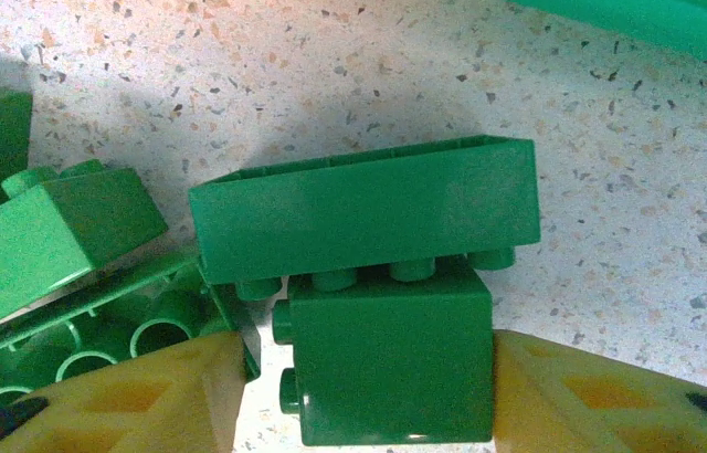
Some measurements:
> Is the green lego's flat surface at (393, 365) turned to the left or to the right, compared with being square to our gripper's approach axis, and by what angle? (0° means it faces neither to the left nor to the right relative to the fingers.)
to the left by 3 deg
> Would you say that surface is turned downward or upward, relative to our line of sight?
downward
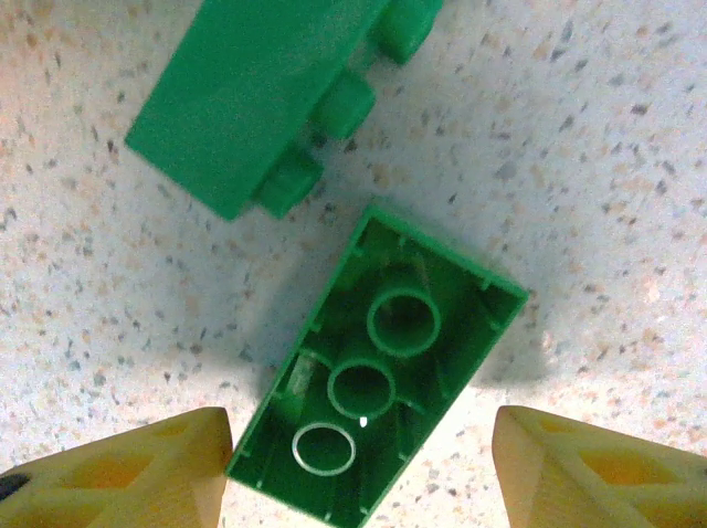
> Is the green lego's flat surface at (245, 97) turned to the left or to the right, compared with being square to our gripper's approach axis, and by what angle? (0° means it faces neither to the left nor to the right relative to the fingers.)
to the left by 4 deg
